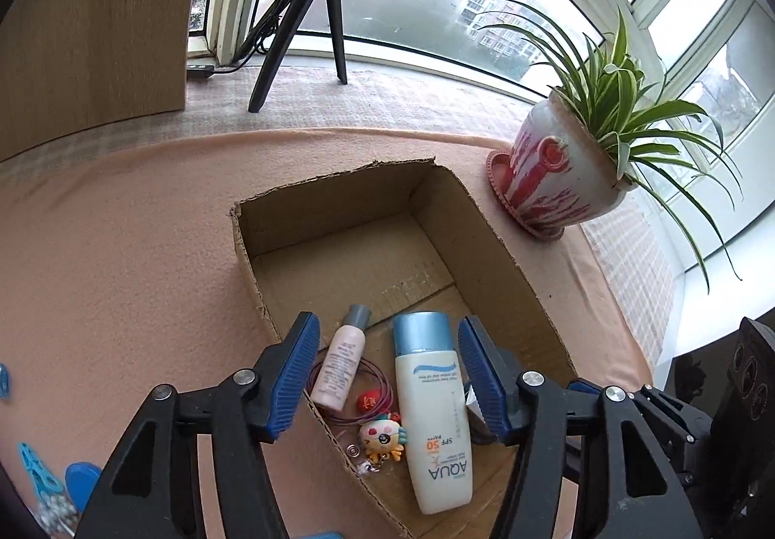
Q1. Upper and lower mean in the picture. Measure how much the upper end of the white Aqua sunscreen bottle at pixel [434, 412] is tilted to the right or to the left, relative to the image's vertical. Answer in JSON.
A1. {"direction": "left", "degrees": 8}

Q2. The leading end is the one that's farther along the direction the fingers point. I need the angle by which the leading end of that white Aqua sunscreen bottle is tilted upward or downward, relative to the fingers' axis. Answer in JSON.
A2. {"direction": "up", "degrees": 42}

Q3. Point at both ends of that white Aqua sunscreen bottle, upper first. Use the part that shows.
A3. [418, 310] and [447, 512]

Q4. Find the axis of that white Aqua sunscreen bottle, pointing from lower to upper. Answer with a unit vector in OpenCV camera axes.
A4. (-0.11, -0.89, 0.45)

